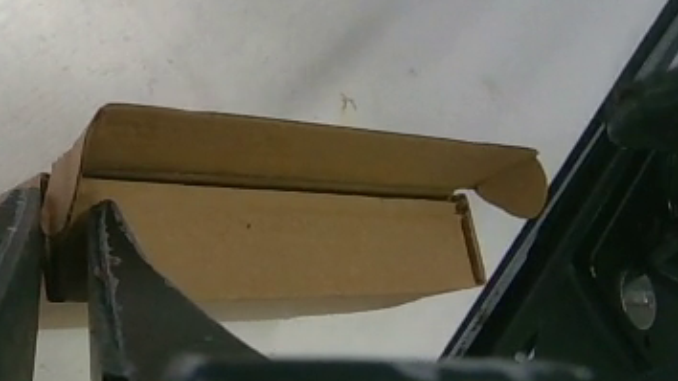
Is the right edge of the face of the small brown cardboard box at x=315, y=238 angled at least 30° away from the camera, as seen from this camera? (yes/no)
Yes
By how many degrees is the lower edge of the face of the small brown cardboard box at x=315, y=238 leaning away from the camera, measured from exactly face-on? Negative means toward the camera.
-3
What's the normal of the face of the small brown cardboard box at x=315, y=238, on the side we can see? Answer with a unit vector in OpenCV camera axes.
[0.69, -0.09, -0.71]
